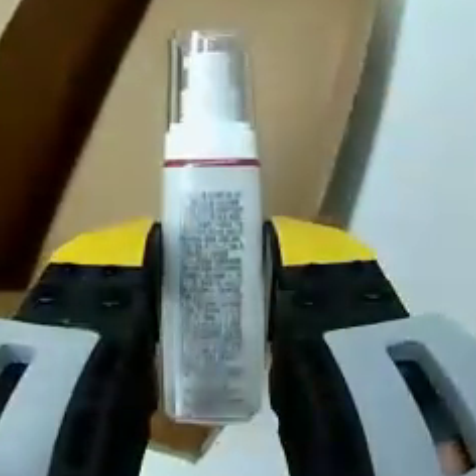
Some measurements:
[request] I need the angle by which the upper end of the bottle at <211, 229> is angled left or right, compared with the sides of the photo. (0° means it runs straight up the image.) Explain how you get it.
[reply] Ends: upper <210, 30>; lower <211, 423>
Result: 0°.
